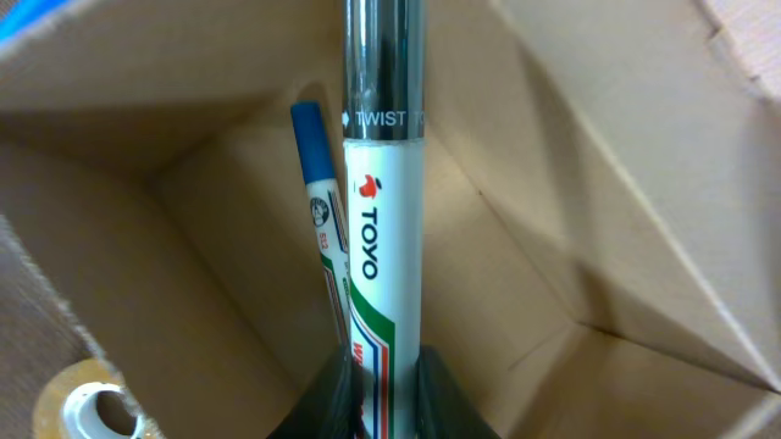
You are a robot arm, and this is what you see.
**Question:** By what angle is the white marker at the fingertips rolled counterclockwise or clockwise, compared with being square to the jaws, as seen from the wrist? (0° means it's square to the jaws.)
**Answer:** 1 degree CCW

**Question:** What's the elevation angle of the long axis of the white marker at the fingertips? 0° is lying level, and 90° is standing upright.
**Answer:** 12 degrees

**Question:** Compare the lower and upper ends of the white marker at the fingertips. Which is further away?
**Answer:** lower

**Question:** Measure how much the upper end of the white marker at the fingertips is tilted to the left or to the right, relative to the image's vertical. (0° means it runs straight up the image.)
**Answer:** 0 degrees

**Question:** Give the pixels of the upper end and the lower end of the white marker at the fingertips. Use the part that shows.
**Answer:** column 383, row 0 and column 385, row 438

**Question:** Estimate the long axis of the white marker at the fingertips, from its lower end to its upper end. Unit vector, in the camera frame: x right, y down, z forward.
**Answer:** (0.00, -0.98, -0.18)

